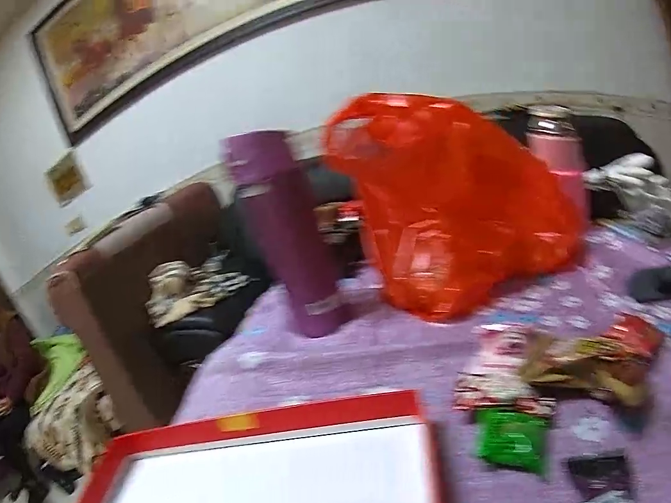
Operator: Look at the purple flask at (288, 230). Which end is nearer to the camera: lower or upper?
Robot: The upper end.
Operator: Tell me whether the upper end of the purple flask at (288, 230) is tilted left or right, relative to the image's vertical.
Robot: Left.
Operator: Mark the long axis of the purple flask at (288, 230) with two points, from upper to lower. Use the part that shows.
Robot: (246, 130) and (329, 333)
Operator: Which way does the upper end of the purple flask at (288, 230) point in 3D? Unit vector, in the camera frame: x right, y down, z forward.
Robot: x=-0.31, y=-0.91, z=-0.29
